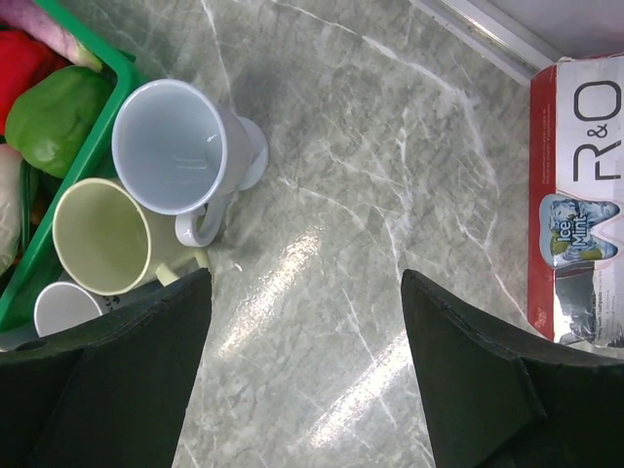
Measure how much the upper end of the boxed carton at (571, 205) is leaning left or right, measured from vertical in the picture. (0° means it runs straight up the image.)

Right by 1°.

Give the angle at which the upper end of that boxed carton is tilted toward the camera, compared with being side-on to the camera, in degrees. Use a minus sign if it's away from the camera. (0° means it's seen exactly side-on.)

5

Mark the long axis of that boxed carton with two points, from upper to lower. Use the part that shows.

(572, 58) and (570, 346)

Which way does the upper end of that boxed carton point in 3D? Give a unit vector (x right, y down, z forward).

[-0.07, -0.99, -0.12]

